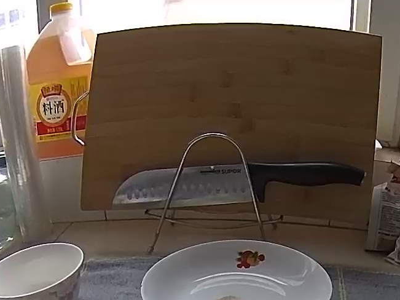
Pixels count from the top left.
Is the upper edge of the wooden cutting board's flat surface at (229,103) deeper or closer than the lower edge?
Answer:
Deeper.
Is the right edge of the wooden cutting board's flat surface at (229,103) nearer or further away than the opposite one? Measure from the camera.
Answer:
Nearer.
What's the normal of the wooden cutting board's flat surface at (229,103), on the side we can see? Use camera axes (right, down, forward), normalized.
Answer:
(-0.20, -0.16, -0.97)
